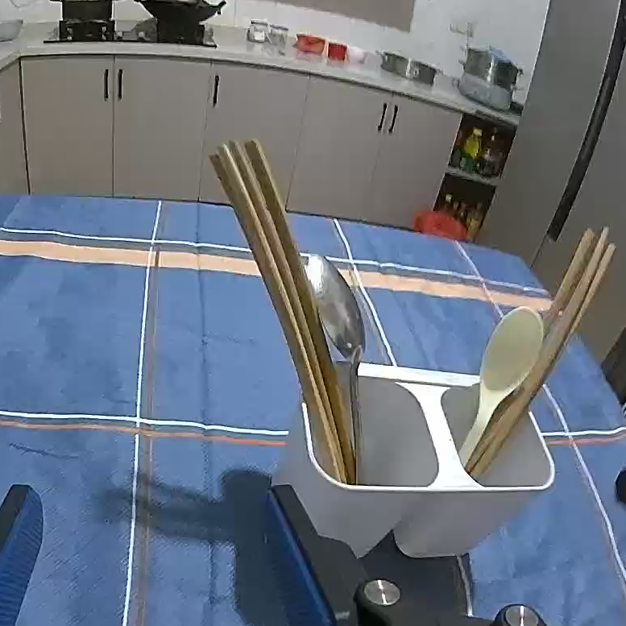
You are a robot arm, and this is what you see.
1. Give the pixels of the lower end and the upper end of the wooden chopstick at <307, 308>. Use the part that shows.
<355, 481> and <245, 140>
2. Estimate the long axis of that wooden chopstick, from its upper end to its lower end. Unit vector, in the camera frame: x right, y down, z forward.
x=0.29, y=0.91, z=0.29
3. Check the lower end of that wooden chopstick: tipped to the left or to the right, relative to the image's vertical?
To the right
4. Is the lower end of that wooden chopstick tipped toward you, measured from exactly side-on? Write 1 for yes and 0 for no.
0
